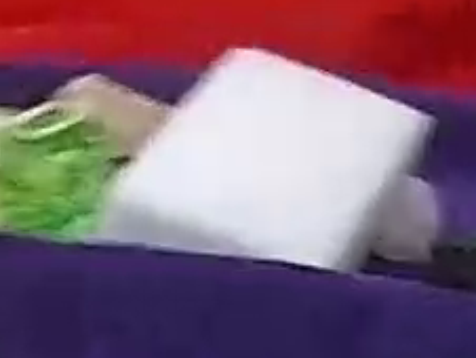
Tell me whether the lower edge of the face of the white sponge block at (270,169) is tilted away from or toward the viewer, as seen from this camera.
Toward the viewer.
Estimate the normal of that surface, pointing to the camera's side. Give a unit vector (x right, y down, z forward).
(0.11, -0.77, -0.62)
